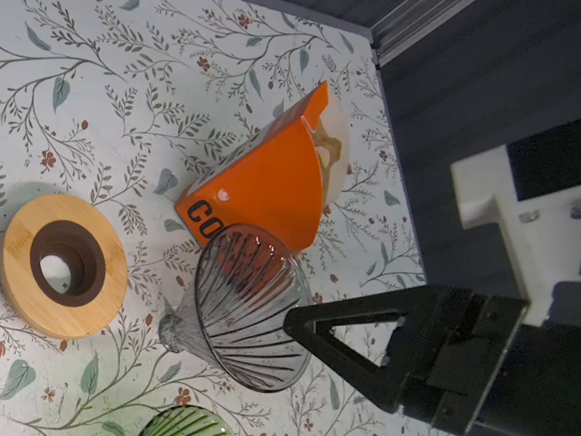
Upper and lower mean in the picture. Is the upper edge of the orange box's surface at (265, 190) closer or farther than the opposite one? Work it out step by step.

Normal (right, down, forward): x=-0.29, y=0.42, z=-0.86
Result: Closer

